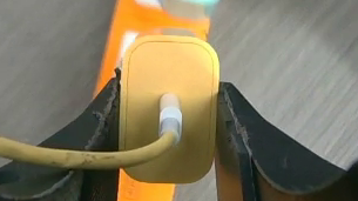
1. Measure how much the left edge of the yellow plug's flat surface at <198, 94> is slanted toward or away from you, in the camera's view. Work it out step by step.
Normal (right, down, forward): (0.05, 0.17, -0.98)
Result: toward by 6 degrees
